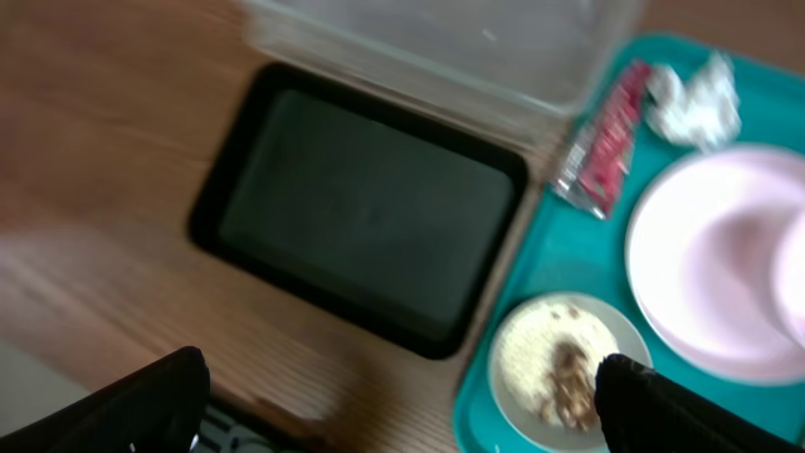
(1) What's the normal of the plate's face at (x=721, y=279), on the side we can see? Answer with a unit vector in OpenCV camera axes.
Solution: [-0.13, -0.10, -0.99]
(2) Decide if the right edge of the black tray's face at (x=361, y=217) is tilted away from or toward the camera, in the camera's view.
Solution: toward
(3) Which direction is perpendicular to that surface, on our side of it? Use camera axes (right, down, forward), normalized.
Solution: [-0.13, -0.08, -0.99]
